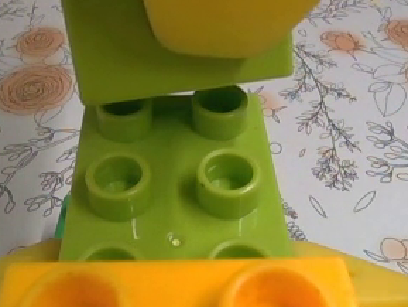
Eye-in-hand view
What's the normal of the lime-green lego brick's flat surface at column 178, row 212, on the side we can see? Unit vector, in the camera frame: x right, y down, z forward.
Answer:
(0.02, -0.63, -0.77)
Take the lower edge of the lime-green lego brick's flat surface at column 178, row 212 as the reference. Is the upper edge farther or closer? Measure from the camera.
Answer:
Farther
